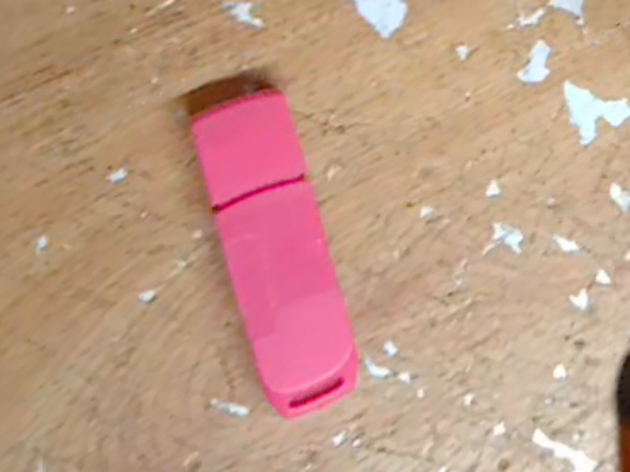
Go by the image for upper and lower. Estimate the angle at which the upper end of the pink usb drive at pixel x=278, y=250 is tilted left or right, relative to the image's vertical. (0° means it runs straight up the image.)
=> Left by 14 deg.
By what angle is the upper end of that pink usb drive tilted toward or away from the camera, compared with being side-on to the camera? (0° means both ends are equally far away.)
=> Toward the camera by 8 deg.
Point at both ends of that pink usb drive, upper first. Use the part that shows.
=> x=239, y=97 and x=318, y=408
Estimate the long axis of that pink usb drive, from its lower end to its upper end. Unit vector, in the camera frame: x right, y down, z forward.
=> (-0.28, -0.95, -0.14)
